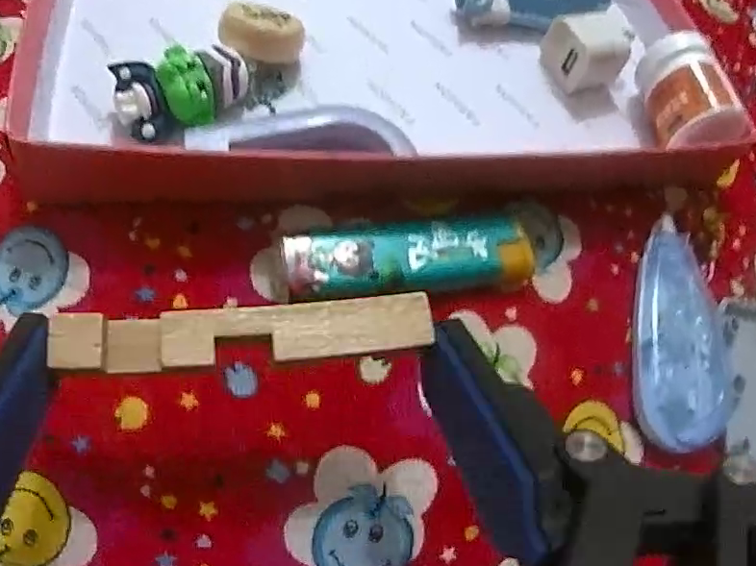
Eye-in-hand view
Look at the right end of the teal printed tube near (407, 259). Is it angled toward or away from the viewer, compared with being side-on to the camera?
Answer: away
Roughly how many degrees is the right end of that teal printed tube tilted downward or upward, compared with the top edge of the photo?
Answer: up by 6°
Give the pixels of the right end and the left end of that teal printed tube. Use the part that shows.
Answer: (532, 244) and (280, 271)
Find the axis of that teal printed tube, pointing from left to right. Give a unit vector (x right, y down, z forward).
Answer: (0.95, -0.09, 0.31)
